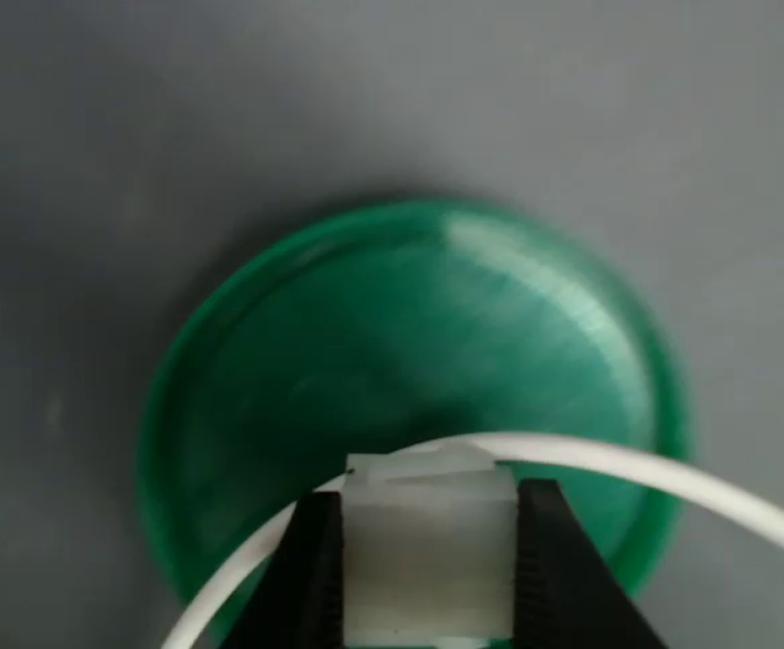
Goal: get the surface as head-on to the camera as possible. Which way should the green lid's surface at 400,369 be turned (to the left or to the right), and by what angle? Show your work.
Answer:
Normal (right, down, forward): x=0.04, y=0.31, z=-0.95
Result: Turn it left by 3 deg
